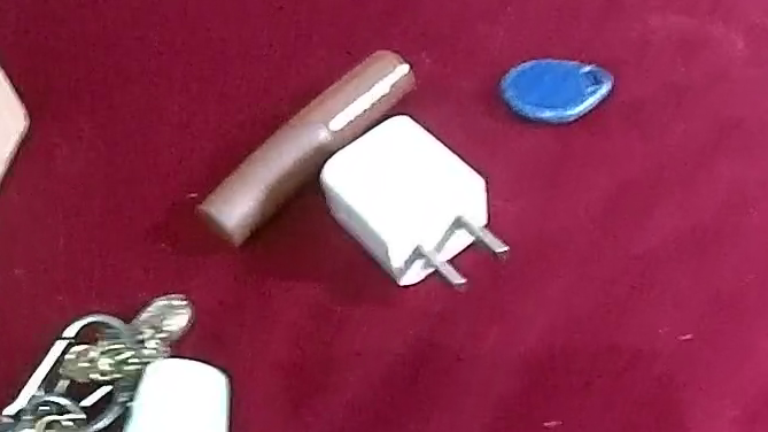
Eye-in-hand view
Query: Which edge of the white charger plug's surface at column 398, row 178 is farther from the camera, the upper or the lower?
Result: the upper edge
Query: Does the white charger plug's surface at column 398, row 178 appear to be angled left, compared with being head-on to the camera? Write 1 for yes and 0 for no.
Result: 1
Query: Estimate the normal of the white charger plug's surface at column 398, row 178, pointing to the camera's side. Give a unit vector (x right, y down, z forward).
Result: x=-0.17, y=-0.46, z=-0.87
